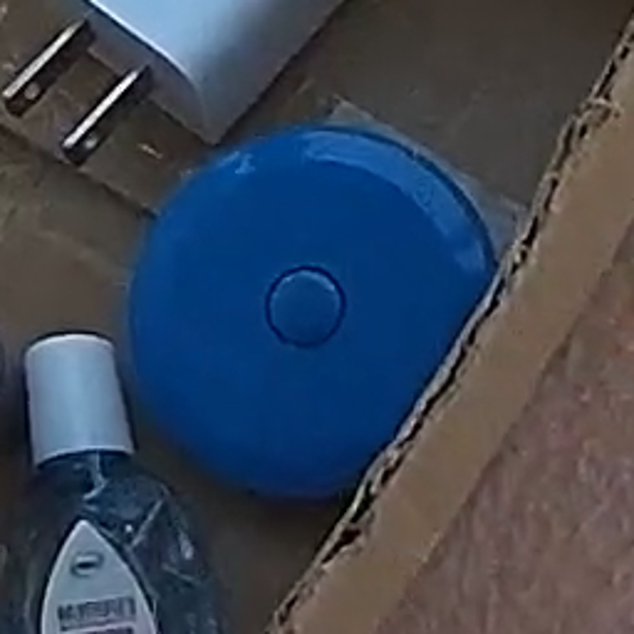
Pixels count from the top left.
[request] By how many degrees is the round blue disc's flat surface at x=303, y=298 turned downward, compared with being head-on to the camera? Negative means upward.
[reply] -9
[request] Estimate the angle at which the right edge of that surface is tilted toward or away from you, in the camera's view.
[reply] 11° toward me
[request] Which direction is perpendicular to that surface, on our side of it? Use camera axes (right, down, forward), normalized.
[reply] x=-0.18, y=-0.14, z=-0.97
